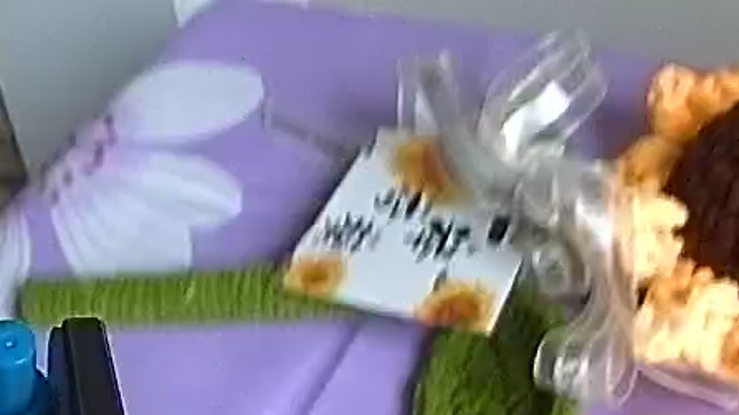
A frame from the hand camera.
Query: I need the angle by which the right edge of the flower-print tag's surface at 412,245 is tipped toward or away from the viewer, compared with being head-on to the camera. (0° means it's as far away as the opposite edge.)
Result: Toward by 7°
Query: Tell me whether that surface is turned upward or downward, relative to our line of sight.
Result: Up
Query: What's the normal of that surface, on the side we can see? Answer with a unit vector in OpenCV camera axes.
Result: x=-0.11, y=-0.79, z=-0.60
